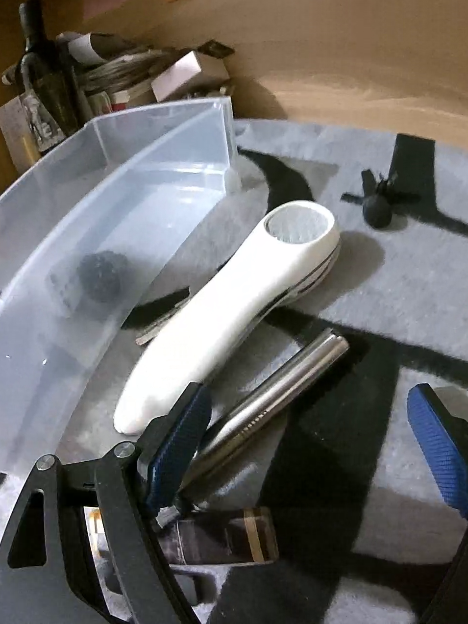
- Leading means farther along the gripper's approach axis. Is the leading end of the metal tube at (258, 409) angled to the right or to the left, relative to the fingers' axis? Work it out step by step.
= Ends: right (339, 332); left (176, 482)
Axis, left to right (right, down, forward): [0.76, -0.63, 0.16]
Fingers: [0.24, -0.26, 0.94]
Result: To the right
